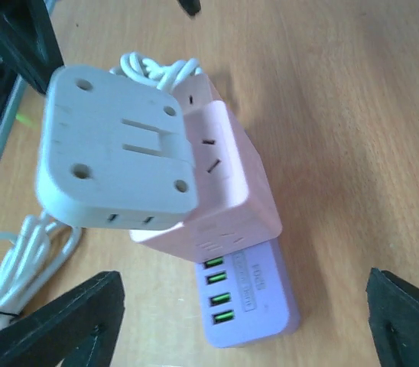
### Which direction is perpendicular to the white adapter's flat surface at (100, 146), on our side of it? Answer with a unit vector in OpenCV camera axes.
(0.52, -0.50, -0.69)

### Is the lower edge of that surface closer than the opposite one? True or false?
true

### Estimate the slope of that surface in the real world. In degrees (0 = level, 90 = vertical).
56°

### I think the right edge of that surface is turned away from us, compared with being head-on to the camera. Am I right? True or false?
true

